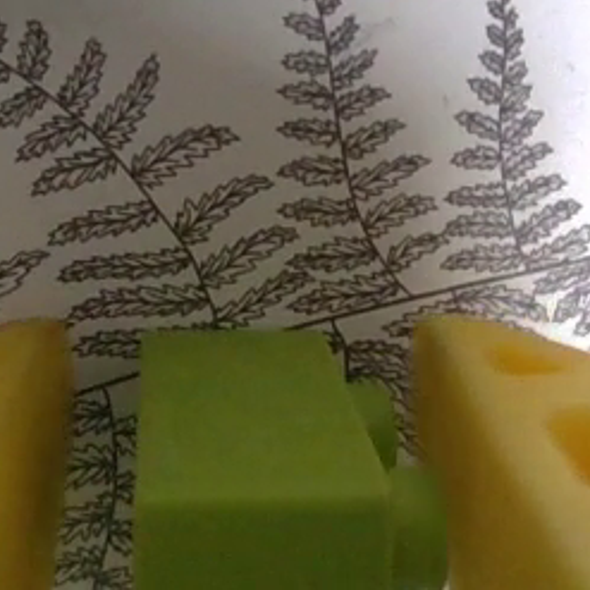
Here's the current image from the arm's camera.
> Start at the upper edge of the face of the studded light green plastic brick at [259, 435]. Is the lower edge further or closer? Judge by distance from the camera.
closer
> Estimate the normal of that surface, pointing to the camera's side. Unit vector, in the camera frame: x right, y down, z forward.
(-0.01, -0.93, -0.37)
